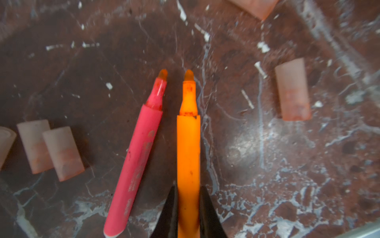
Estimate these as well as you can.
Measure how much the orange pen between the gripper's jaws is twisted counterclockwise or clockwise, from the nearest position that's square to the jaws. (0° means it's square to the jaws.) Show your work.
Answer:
Ends: upper (188, 70); lower (188, 237)
Axis, lower to upper (right, down, forward): x=0.00, y=-1.00, z=0.02
Fingers: x=-0.02, y=-0.45, z=0.89
Result: 0 deg
